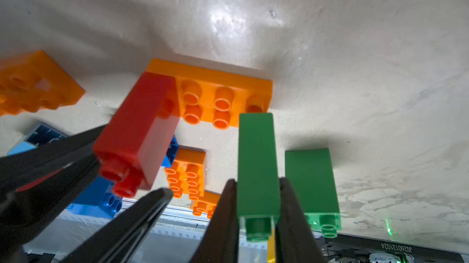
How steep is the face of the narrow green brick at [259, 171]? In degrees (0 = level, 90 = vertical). 83 deg
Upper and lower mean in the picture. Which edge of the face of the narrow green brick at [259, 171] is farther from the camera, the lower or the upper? the upper edge
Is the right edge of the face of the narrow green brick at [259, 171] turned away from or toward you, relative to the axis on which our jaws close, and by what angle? away from me by 2 deg
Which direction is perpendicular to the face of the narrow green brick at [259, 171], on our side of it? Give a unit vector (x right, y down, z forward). (-0.05, -0.44, -0.90)
